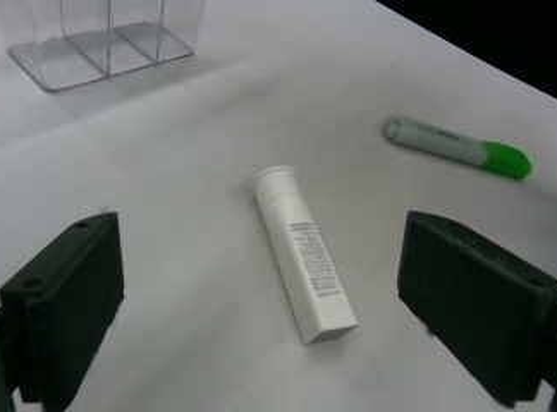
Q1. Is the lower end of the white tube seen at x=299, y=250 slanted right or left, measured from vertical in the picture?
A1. right

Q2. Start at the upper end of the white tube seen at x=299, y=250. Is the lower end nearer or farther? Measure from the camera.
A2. nearer

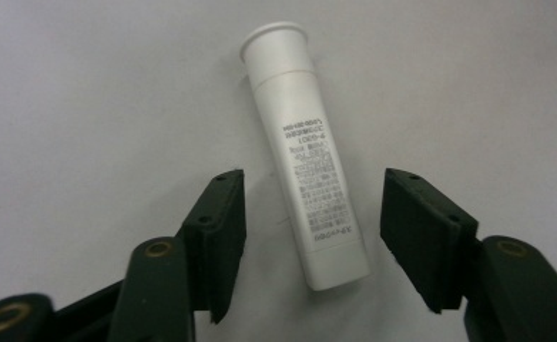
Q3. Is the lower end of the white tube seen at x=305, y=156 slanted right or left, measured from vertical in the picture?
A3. right

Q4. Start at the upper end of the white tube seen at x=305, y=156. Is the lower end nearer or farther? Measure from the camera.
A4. nearer

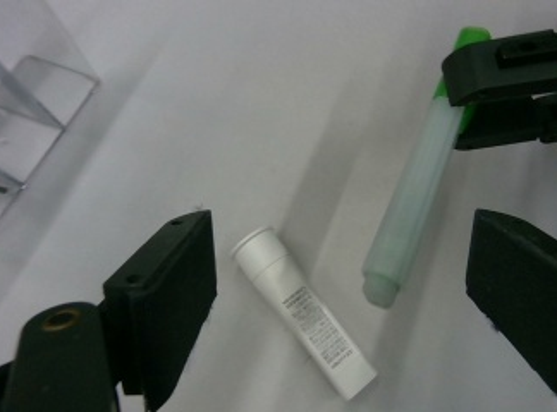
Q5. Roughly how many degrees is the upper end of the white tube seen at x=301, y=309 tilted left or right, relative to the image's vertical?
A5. left by 38°

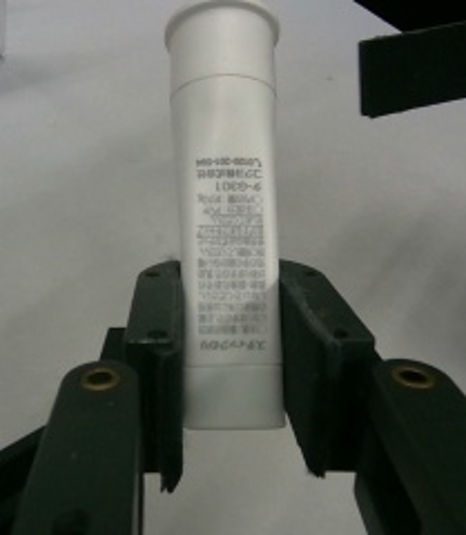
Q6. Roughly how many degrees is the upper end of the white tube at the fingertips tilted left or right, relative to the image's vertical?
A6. left by 1°

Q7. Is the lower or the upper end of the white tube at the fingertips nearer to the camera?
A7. lower

